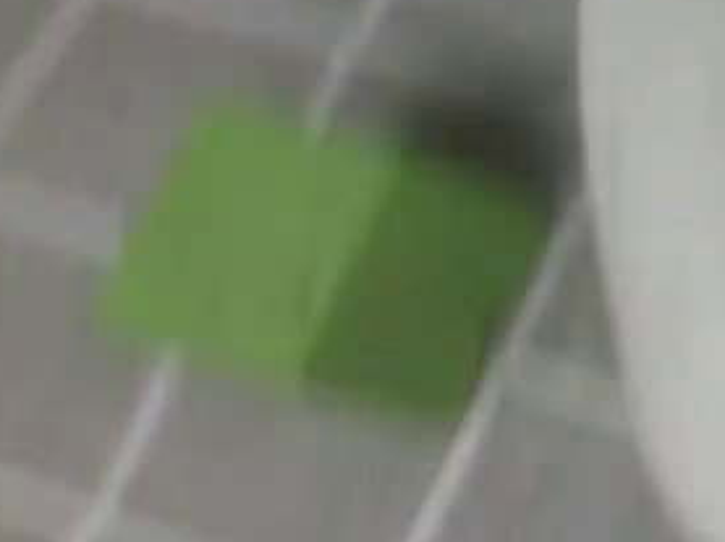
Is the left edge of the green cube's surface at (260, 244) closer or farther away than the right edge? farther away
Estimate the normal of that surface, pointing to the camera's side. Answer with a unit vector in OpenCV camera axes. (-0.59, -0.28, -0.76)
